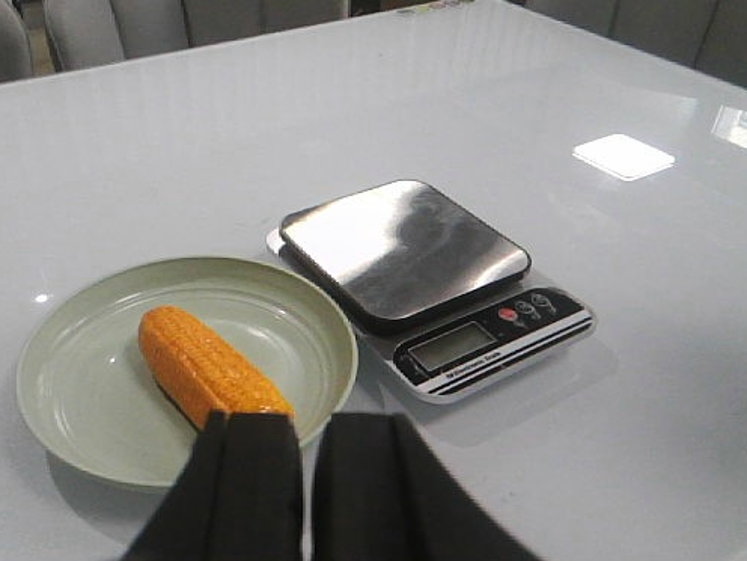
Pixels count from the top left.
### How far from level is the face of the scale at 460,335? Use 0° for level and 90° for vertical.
7°

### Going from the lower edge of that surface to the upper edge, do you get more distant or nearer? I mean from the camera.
More distant

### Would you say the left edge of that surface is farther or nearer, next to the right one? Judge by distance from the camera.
Nearer

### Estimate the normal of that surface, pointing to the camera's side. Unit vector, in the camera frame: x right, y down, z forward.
(0.13, -0.74, -0.66)

